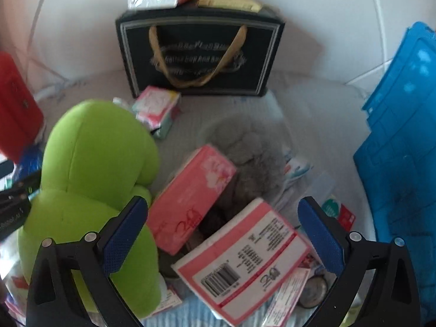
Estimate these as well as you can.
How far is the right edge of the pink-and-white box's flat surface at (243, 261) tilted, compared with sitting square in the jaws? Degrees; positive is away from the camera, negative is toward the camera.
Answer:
7
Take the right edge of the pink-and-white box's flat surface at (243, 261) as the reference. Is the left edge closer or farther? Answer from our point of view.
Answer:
Closer.
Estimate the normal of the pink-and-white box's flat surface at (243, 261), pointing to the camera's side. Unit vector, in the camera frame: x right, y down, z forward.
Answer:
(0.10, -0.51, -0.85)
